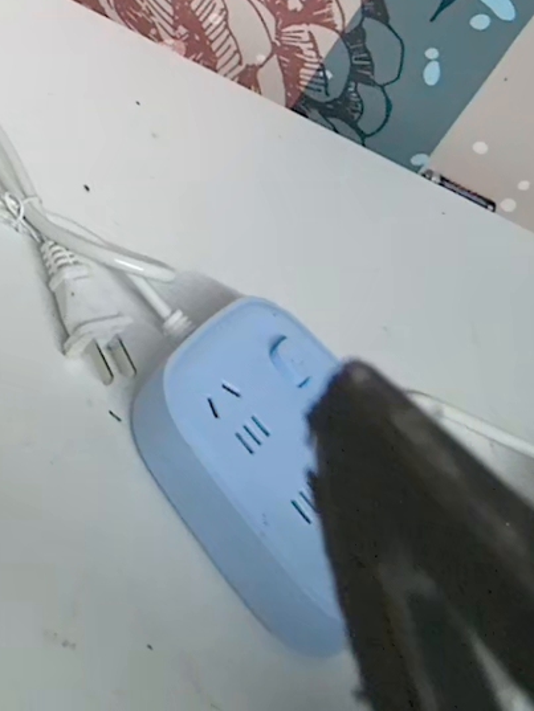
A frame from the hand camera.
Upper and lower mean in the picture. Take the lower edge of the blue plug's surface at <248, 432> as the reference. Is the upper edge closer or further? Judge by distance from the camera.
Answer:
Further.
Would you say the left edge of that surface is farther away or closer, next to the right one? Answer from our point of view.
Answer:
Closer.
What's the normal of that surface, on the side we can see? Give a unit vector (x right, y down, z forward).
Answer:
[0.54, -0.53, -0.65]
